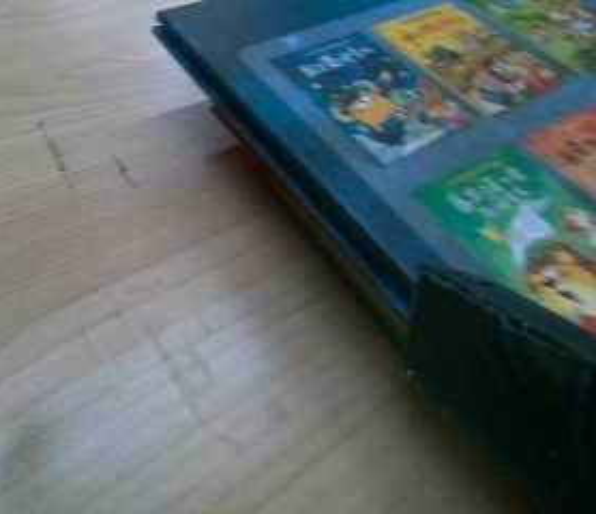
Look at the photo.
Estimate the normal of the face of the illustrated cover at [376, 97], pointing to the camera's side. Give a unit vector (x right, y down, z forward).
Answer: [0.26, -0.50, -0.83]
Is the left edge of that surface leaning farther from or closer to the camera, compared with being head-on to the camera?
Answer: closer to the camera
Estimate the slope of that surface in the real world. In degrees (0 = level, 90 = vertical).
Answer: 5 degrees
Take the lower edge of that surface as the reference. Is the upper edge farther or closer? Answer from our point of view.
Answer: farther
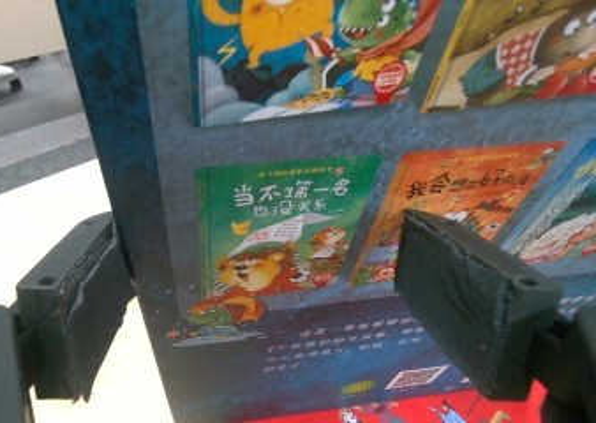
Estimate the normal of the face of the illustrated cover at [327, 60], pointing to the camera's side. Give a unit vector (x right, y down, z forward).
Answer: [0.27, 0.69, -0.67]
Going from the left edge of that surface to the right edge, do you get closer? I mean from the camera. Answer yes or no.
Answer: no
